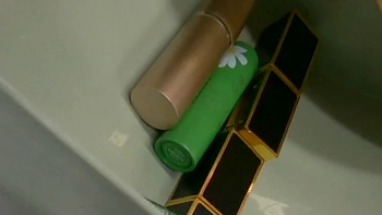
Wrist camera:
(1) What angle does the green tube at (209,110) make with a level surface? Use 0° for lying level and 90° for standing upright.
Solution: 6°.
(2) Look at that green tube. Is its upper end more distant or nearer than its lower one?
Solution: More distant.
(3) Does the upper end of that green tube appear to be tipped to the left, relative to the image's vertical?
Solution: No.
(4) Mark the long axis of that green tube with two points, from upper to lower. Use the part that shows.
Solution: (253,46) and (169,168)
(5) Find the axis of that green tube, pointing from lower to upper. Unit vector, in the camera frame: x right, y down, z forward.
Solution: [0.49, -0.65, 0.58]
